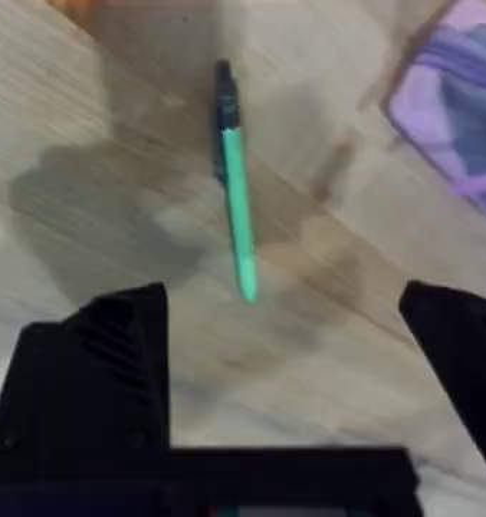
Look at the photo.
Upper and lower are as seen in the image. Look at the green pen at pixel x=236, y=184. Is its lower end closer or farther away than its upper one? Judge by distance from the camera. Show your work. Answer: Ends: lower x=249, y=301; upper x=221, y=60
Axis, upper to lower (right, down, forward): x=0.10, y=0.83, z=0.55
Result: farther away
